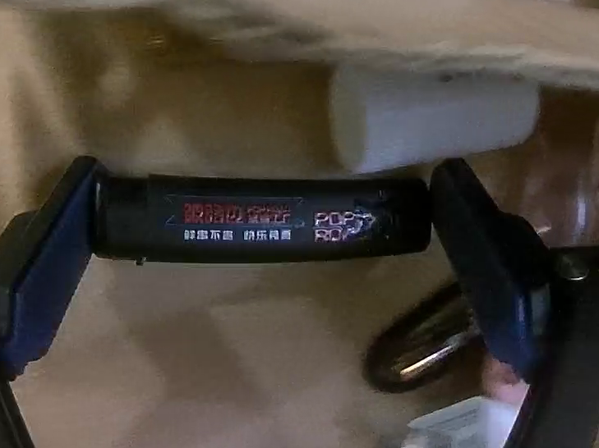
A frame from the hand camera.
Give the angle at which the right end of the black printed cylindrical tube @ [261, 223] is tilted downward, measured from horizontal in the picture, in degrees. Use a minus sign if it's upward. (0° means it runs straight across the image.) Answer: -1
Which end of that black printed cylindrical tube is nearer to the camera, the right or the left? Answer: Left
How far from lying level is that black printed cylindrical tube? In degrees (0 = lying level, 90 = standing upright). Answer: 3°
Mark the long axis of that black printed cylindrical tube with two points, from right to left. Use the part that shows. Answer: [432, 212] and [90, 219]
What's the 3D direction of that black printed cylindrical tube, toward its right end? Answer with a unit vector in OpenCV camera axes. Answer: [0.98, -0.04, 0.20]
